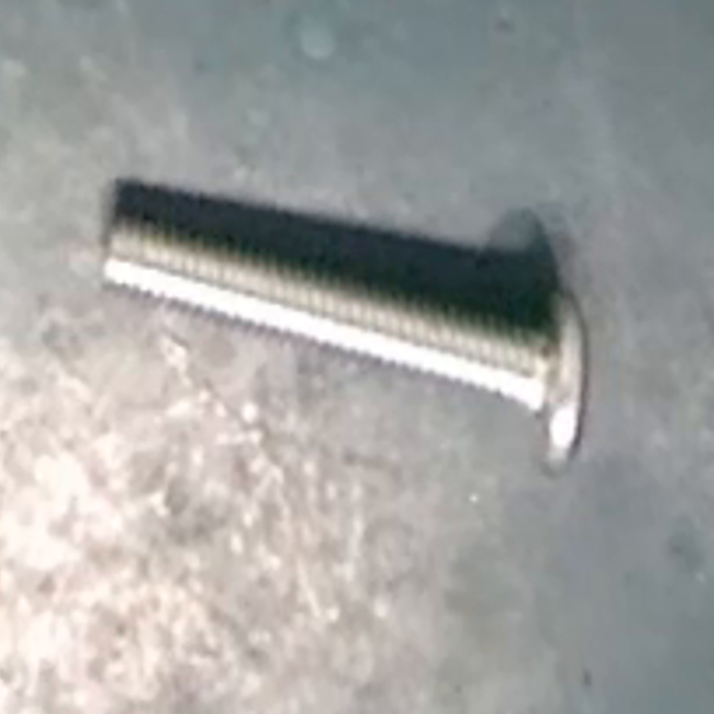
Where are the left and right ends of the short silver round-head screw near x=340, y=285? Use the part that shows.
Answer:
x=100, y=231 and x=592, y=342
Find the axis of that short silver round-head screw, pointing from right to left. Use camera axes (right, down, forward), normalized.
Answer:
(-0.97, -0.14, -0.17)
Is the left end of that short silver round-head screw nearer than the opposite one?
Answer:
Yes.
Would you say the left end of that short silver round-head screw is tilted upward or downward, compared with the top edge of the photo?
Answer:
Upward.
